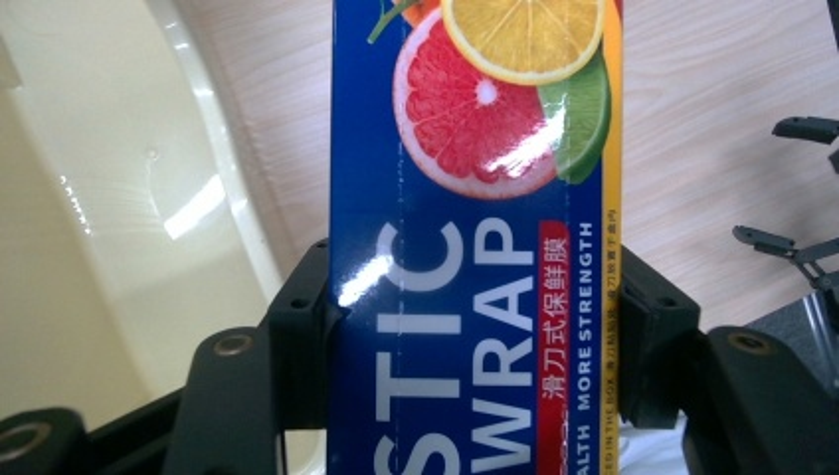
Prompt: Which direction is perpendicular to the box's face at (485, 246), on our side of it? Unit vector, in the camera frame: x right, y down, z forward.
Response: (0.02, -0.01, -1.00)

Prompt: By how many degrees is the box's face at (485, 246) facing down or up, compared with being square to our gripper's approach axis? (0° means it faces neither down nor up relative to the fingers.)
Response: 18 deg up

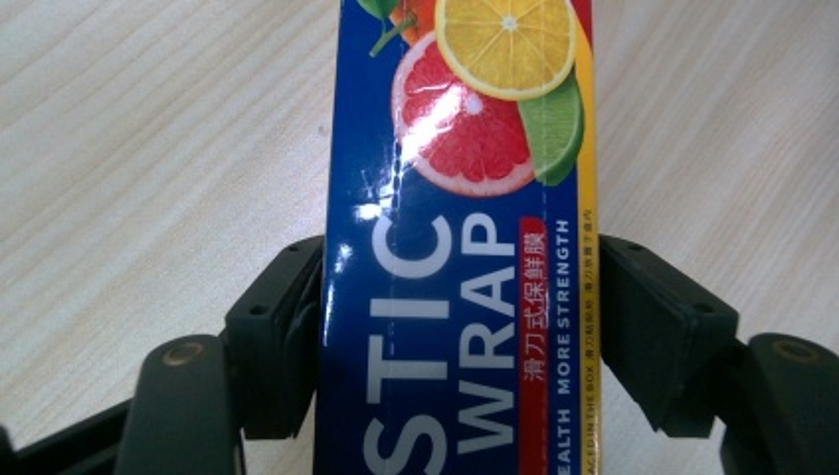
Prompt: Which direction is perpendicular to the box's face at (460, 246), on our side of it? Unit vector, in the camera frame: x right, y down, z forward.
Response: (0.05, -0.17, -0.98)

